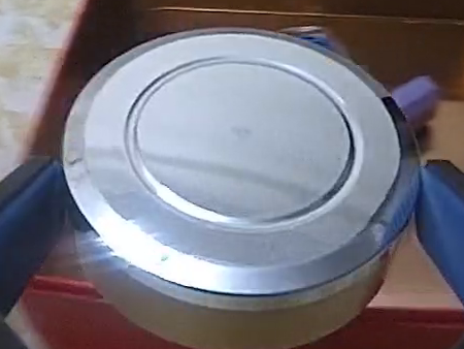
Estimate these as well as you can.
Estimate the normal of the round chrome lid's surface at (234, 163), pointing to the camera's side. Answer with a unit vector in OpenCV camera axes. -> x=0.04, y=-0.62, z=-0.78
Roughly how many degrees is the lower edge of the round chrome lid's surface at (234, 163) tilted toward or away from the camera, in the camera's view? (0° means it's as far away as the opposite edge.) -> Toward the camera by 39 deg.
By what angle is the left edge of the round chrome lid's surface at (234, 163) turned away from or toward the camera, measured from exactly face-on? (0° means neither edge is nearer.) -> Toward the camera by 3 deg.
